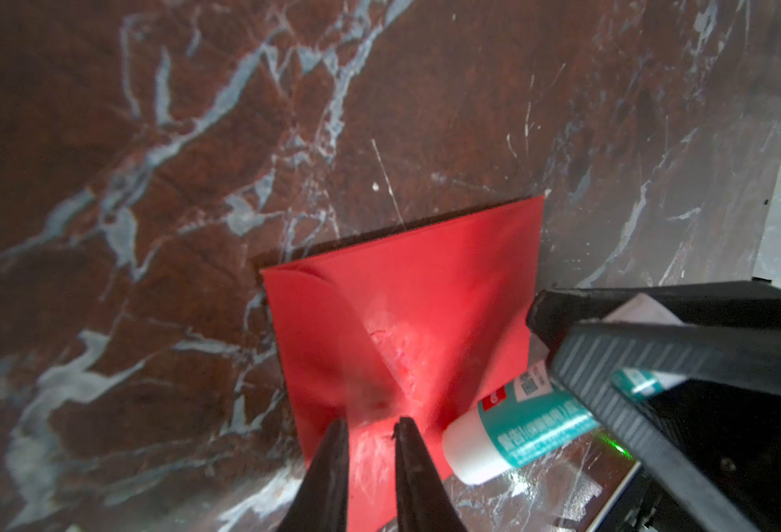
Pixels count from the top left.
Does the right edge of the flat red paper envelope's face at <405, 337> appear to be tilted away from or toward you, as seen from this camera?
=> Away from me.
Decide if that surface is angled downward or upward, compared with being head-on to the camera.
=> Downward.
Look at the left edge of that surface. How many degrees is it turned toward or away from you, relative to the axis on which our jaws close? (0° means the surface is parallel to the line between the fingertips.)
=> 29 degrees toward me.
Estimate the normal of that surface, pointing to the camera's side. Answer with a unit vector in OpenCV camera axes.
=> x=0.54, y=0.24, z=-0.81
